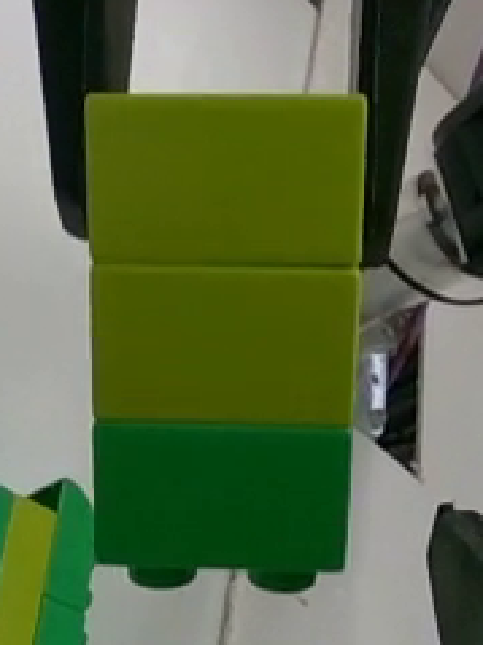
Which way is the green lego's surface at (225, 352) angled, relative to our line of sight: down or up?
Down.

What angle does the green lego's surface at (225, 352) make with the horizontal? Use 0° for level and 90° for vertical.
62 degrees.

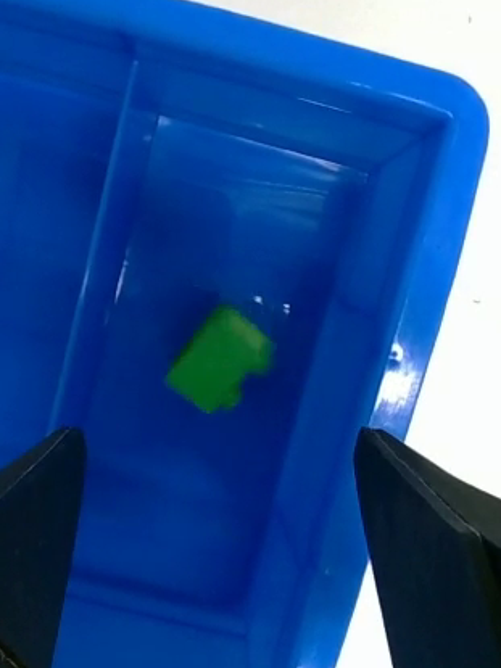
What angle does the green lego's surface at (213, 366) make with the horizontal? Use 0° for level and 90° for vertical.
1 degree.

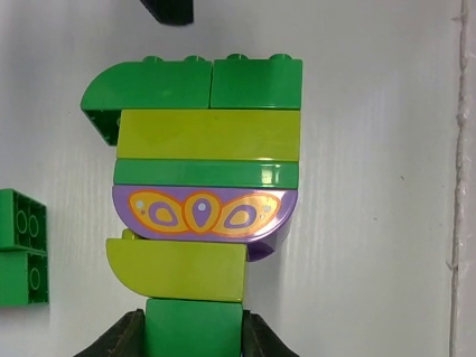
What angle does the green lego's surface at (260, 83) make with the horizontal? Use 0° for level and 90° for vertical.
11 degrees.

